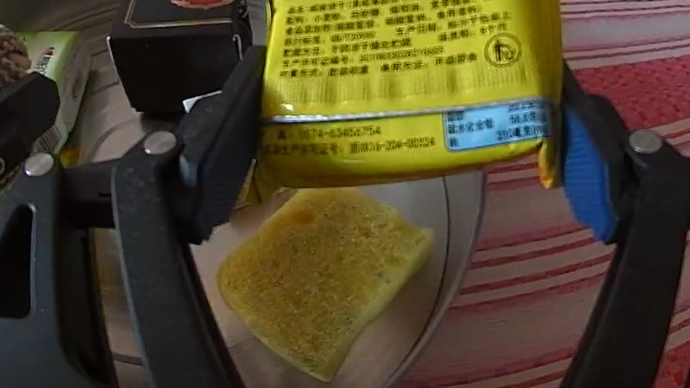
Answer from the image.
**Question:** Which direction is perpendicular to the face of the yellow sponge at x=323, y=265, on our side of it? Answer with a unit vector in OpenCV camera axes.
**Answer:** [0.03, -0.46, -0.89]

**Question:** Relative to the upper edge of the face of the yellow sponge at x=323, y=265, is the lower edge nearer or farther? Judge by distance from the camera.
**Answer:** Nearer

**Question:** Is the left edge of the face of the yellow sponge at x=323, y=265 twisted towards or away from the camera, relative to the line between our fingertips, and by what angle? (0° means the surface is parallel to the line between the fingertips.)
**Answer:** 7 degrees towards

